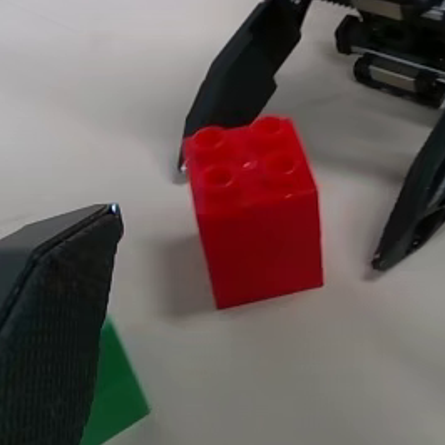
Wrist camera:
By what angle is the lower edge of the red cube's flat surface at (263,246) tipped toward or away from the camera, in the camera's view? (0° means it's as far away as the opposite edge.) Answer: away by 49°
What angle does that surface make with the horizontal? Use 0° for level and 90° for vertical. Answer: 88°
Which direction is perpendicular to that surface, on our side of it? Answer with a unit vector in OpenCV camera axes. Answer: (0.16, 0.71, -0.68)
